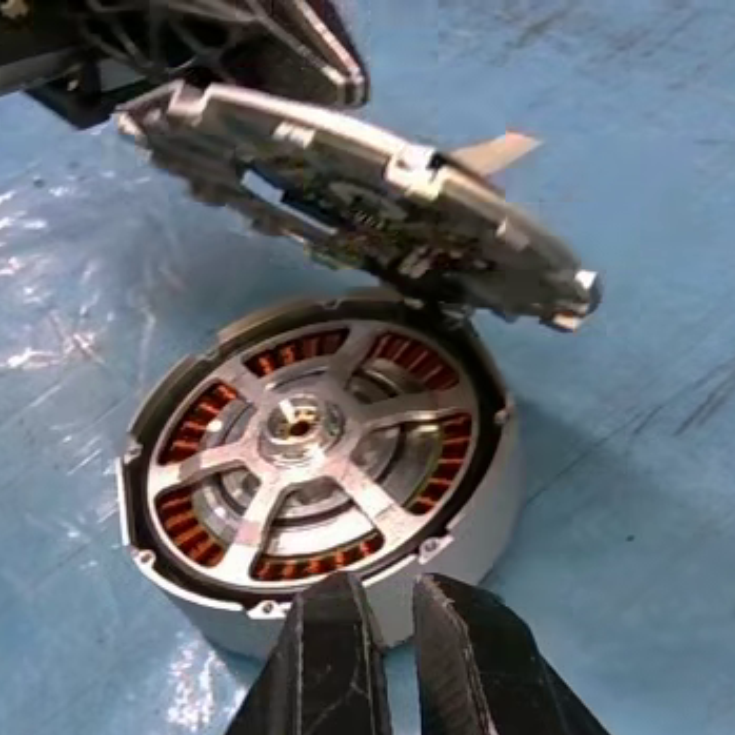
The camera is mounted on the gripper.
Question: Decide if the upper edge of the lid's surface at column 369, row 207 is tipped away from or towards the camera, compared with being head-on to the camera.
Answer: towards

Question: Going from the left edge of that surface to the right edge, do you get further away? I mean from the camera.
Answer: no

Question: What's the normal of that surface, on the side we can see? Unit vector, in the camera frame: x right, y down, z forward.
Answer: (-0.43, 0.89, -0.15)

